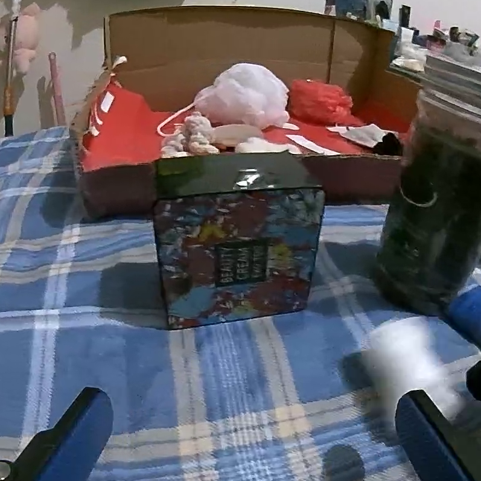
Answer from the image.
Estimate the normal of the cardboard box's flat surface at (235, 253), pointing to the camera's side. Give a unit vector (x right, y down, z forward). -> [0.23, 0.54, -0.81]
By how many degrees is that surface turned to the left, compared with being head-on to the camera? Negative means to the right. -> -15
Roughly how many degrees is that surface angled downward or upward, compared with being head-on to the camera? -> Down by 35°.
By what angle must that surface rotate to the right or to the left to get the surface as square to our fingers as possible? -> Turn it left by 16°.
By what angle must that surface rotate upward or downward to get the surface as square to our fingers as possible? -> Turn it up by 26°.
